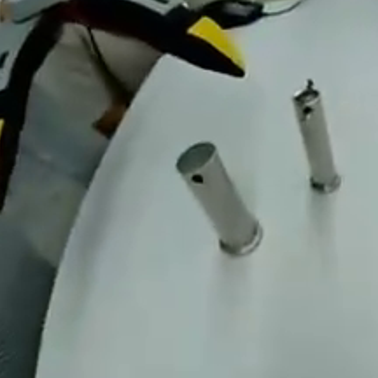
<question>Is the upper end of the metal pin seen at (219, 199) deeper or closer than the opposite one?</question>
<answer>Closer</answer>
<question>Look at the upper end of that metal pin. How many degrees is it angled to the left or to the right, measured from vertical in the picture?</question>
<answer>Left by 28 deg</answer>
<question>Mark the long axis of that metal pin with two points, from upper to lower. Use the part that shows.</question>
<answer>(192, 145) and (248, 253)</answer>
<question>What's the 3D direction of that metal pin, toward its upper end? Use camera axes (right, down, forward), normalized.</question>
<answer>(-0.42, -0.67, -0.61)</answer>
